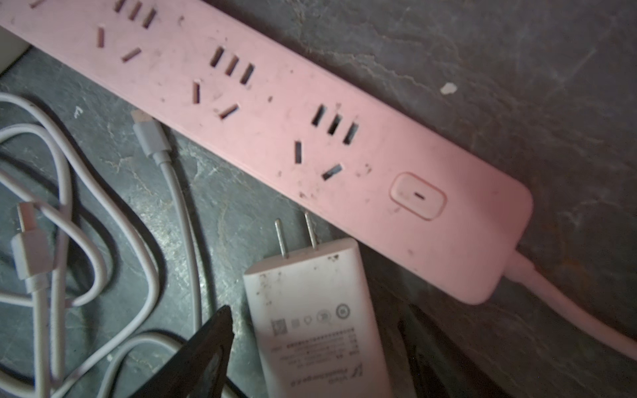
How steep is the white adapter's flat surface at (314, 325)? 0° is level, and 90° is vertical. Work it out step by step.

Normal (right, down, forward): (0.02, -0.01, -1.00)
Up: (-0.01, -0.03, -1.00)
Result: 2°

